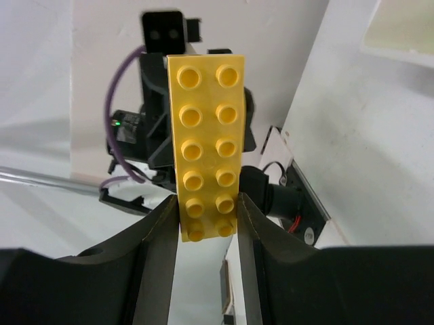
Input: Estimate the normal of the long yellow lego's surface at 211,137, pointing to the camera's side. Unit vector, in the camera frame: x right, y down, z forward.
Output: (0.14, 0.40, -0.91)
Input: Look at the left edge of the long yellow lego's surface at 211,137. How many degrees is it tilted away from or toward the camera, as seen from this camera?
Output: toward the camera by 7°
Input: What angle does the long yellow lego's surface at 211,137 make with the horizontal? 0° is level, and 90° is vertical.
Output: 85°
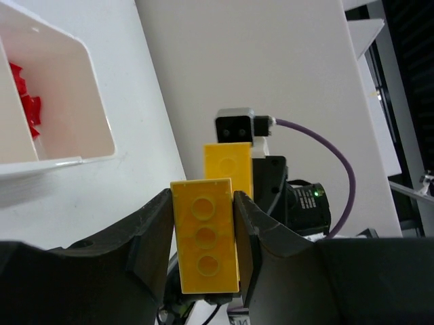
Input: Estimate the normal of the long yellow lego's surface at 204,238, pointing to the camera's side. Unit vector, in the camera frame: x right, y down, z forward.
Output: (0.00, 0.03, -1.00)
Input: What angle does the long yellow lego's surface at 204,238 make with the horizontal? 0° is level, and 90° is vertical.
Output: 78°
